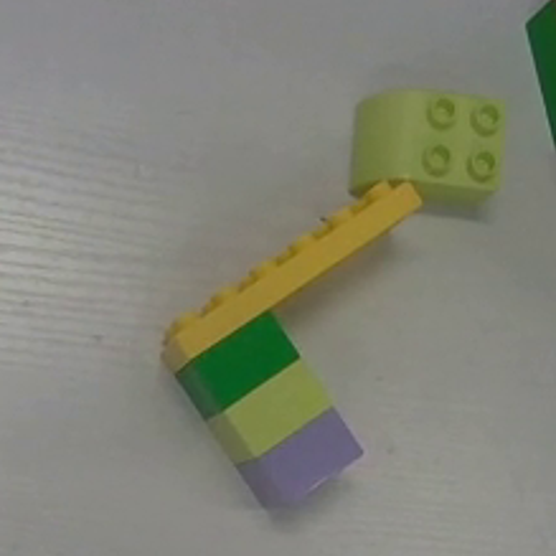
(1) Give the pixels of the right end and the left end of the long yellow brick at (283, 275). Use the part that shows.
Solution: (415, 187) and (162, 356)
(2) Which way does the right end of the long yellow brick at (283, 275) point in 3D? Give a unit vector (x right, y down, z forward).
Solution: (0.78, -0.50, 0.37)
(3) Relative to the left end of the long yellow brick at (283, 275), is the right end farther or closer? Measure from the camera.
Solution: Farther
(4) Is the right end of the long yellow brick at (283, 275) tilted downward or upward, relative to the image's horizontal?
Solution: Upward
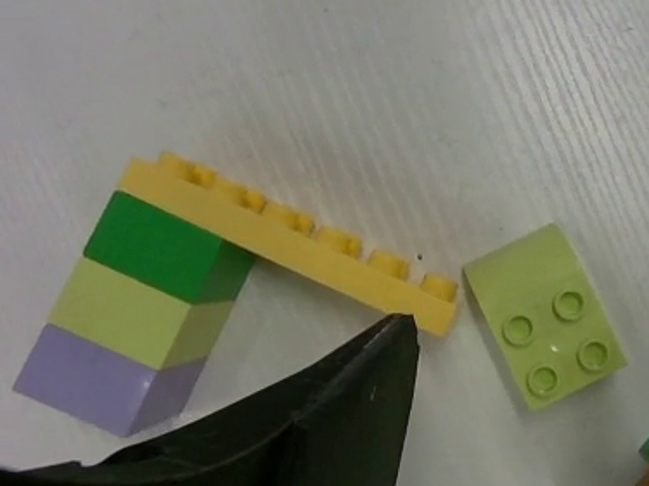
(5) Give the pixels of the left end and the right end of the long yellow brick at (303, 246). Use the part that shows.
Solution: (131, 162) and (454, 318)
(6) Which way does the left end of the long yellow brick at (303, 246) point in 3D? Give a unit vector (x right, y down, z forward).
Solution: (-0.87, -0.44, 0.24)
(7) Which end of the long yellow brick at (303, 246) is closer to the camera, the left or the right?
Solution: The right end
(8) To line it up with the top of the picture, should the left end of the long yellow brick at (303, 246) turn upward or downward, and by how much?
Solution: Turn it downward by 26°
